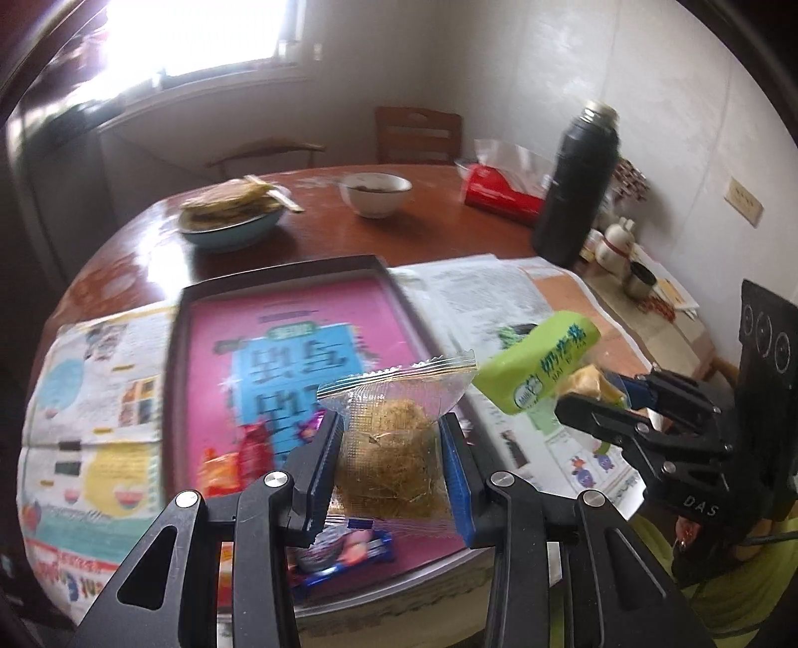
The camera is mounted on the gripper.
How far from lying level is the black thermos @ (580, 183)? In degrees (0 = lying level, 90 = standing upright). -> 87 deg
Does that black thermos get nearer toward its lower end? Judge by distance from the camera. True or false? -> false
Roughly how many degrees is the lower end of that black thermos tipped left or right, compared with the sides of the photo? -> 17 deg left
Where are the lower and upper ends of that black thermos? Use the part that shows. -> (551, 263) and (601, 103)
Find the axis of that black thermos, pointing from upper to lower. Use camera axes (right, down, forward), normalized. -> [-0.09, 0.73, 0.68]
